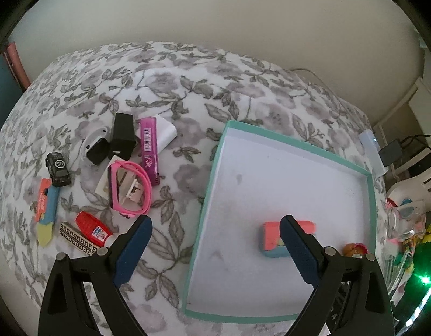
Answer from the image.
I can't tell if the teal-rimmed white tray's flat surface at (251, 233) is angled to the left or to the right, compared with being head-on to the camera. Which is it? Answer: to the right
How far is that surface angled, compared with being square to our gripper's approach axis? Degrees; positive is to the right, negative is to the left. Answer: 6
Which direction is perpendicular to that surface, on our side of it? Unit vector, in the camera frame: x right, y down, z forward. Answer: x=0.11, y=-0.39, z=-0.91
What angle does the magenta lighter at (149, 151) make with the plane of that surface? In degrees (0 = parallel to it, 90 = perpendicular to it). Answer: 36 degrees
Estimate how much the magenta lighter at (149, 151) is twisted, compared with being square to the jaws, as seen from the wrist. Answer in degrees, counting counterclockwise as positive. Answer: 3
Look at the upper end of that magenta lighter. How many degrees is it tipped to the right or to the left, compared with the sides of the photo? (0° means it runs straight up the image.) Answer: to the left by 6 degrees
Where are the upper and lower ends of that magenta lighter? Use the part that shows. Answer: (146, 117) and (153, 185)
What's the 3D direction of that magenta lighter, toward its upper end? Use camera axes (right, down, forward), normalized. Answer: x=-0.04, y=-0.97, z=-0.23
